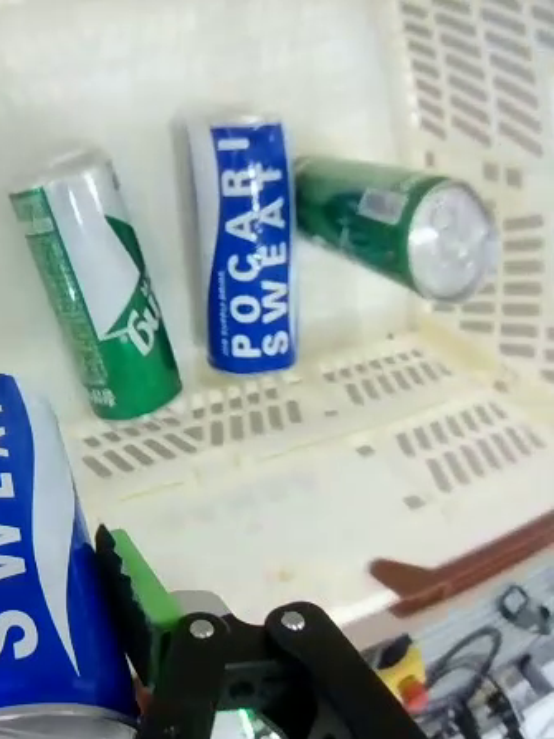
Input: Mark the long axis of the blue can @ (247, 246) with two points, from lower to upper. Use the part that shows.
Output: (253, 374) and (235, 118)
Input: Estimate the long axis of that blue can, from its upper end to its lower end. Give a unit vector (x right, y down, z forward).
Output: (-0.01, 0.91, 0.41)
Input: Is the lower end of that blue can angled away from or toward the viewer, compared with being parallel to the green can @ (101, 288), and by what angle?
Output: 4° toward the viewer.
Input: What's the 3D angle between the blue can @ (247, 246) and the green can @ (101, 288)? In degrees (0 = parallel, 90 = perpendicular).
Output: 10°.
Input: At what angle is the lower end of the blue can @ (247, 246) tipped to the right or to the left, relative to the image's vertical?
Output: 4° to the right.
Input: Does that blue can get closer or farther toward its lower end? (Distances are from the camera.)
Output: Farther.
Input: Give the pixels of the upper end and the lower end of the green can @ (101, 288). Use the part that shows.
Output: (56, 162) and (143, 416)
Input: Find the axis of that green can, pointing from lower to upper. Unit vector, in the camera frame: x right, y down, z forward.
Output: (-0.16, -0.86, -0.48)
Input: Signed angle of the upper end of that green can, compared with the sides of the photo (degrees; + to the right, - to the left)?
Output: -19
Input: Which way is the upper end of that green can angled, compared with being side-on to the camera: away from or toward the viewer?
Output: Toward the viewer.
